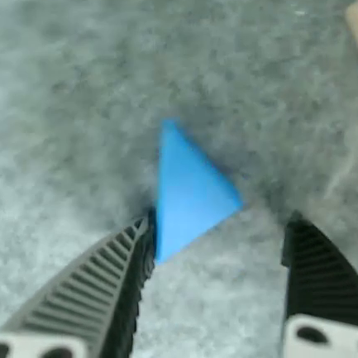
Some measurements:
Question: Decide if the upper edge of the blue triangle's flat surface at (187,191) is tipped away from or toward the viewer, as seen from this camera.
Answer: Toward the viewer

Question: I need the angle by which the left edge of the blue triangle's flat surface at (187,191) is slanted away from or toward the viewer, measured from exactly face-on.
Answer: 4 degrees toward the viewer

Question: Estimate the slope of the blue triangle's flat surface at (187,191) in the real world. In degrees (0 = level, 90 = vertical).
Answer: 13 degrees

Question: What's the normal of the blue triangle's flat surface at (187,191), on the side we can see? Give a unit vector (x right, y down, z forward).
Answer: (0.04, 0.27, -0.96)

